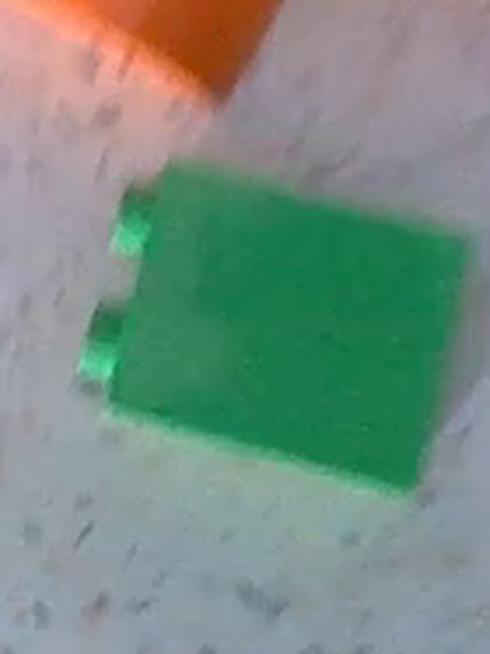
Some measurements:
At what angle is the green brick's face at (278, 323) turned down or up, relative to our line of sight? Down by 2 degrees.
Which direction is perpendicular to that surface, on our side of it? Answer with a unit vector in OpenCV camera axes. [-0.01, 0.04, -1.00]
